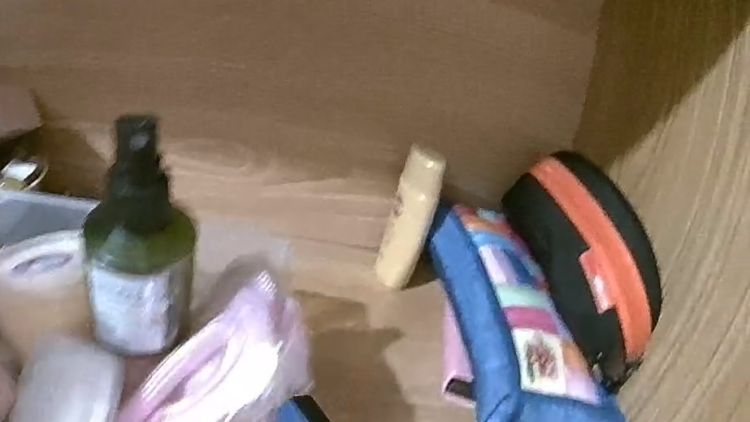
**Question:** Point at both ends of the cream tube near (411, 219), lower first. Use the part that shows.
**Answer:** (391, 289) and (427, 147)

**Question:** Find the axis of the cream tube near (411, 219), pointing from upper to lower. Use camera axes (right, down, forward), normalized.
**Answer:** x=-0.21, y=0.88, z=0.42

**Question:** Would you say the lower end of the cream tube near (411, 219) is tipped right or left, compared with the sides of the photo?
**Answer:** left

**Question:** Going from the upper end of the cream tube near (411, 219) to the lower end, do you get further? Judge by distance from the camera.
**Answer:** yes

